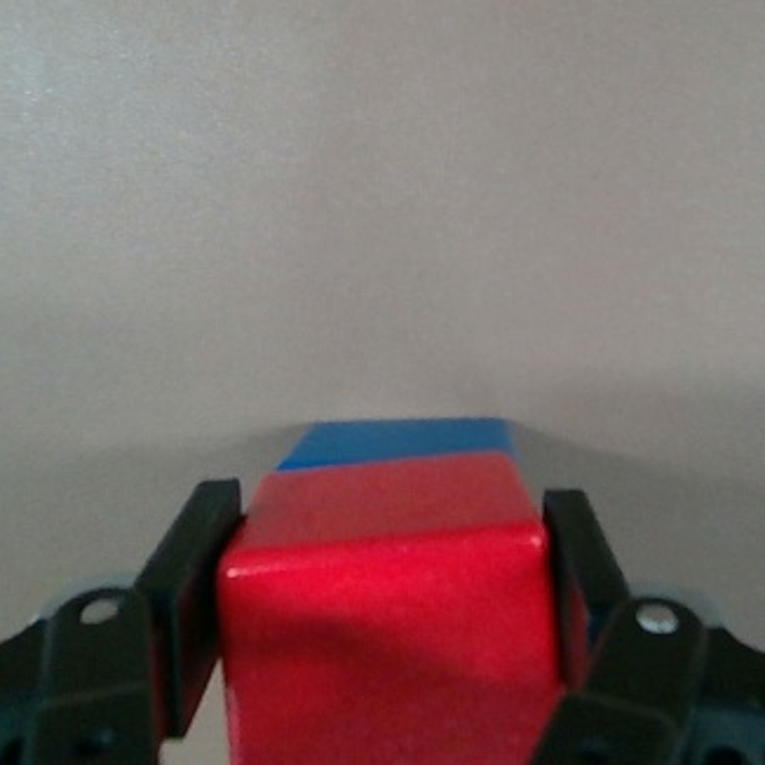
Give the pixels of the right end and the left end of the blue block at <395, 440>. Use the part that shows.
<510, 431> and <277, 448>
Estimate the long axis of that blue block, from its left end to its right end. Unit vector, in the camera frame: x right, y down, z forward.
(0.99, -0.05, 0.09)
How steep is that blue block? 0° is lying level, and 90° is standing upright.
11°
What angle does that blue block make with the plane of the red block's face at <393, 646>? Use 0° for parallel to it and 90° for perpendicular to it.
7°
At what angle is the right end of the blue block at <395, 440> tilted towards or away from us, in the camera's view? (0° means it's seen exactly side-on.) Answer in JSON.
{"direction": "away", "degrees": 6}
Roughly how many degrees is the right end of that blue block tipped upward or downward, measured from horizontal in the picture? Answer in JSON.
{"direction": "up", "degrees": 4}
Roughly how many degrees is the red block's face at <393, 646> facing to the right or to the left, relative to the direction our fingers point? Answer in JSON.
{"direction": "right", "degrees": 3}
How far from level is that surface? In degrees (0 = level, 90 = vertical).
6°
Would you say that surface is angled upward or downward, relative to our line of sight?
Down
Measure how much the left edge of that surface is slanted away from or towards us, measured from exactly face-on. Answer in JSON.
{"direction": "none", "degrees": 0}
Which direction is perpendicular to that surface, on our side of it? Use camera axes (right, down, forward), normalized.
(-0.02, 0.21, -0.98)
